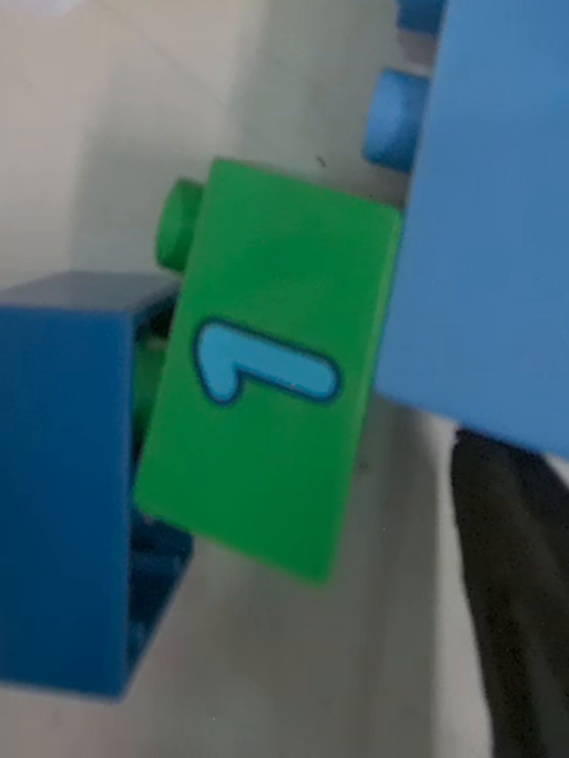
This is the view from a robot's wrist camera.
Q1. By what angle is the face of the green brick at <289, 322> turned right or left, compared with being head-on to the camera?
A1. Left by 8°.

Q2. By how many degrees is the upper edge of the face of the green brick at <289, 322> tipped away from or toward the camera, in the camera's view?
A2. Toward by 9°.

